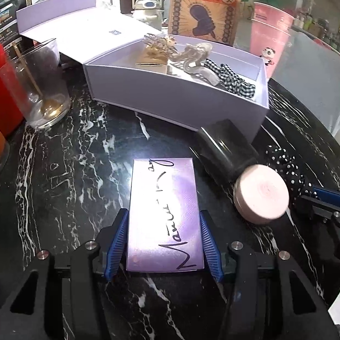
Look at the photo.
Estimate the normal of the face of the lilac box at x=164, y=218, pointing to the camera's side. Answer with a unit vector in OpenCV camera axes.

(0.07, -0.55, -0.83)

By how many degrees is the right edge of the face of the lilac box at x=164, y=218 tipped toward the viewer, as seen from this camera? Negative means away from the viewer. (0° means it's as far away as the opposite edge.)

-3

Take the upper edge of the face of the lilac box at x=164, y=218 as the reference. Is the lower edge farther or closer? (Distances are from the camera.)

closer

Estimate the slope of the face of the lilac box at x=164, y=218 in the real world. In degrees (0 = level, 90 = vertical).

1 degree

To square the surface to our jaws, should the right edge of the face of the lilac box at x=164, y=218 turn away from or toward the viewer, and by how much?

turn it toward the viewer by 1 degree

